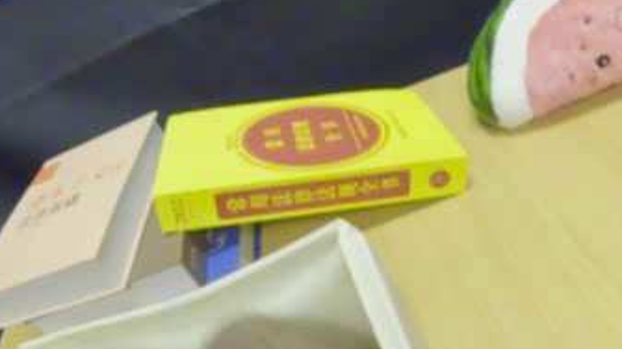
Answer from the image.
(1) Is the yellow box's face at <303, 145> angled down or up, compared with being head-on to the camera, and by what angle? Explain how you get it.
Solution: Normal (right, down, forward): x=-0.06, y=-0.82, z=-0.57
Result: up by 59 deg
